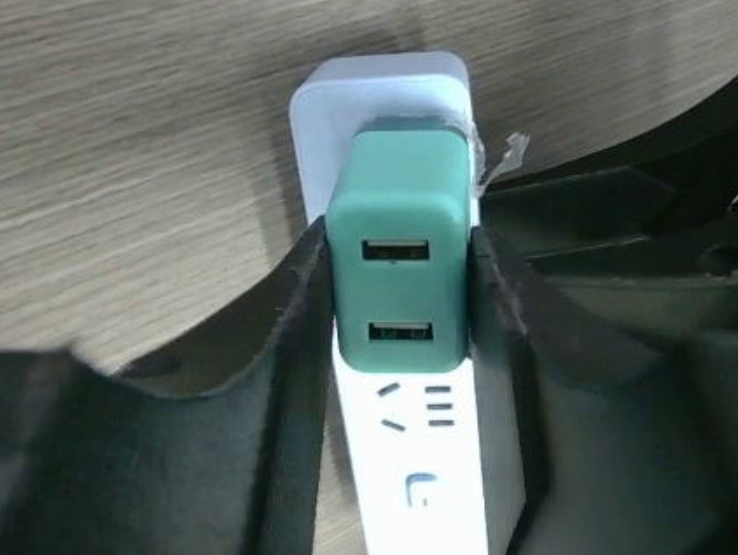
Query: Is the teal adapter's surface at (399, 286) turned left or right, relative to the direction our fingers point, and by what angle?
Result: Left by 5°.
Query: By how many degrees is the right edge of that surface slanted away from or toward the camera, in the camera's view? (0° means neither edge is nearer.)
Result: Toward by 6°.
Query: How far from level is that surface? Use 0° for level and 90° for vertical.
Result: 33°.
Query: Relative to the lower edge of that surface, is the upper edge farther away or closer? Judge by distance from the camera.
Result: Closer.
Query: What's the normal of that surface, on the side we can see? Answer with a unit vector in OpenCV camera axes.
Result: (-0.13, 0.53, -0.84)
